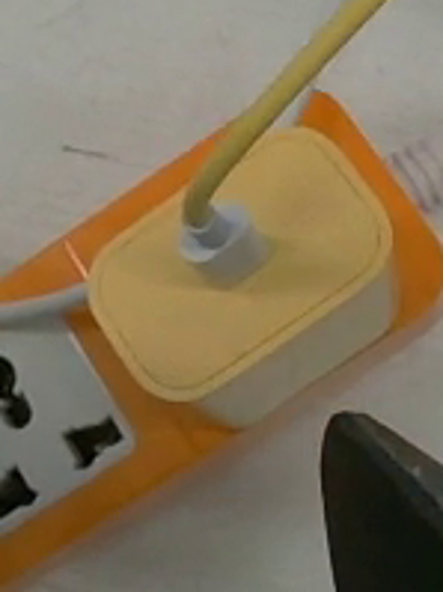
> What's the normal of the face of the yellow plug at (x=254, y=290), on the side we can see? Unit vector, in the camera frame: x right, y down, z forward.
(-0.11, -0.17, -0.98)
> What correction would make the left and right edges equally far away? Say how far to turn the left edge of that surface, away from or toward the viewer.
Turn it 5° toward the viewer.
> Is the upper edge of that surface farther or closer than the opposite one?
Farther.
